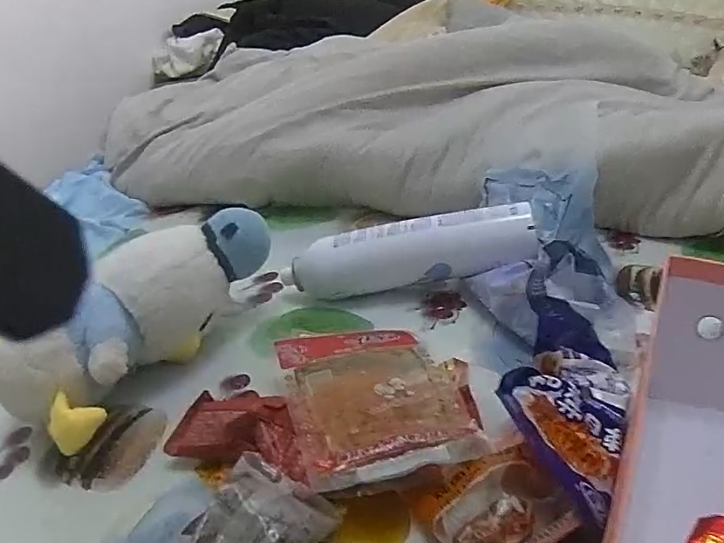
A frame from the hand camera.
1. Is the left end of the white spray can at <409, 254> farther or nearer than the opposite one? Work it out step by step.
Ends: left <282, 284>; right <537, 229>
Axis, right to left (right, down, forward): (-0.95, 0.21, 0.22)
Result: Farther
